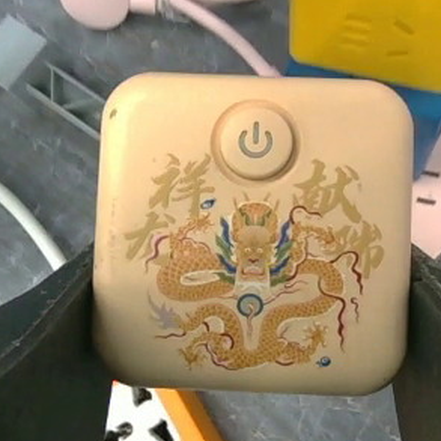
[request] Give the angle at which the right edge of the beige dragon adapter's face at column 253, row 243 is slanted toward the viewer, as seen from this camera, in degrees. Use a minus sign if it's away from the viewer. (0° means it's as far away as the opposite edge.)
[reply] 1
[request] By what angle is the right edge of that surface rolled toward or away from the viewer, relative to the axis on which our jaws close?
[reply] 1° toward
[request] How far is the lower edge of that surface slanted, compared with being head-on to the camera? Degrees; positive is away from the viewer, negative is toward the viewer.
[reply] 2
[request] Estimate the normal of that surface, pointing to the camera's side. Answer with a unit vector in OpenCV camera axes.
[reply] x=-0.07, y=0.00, z=-1.00
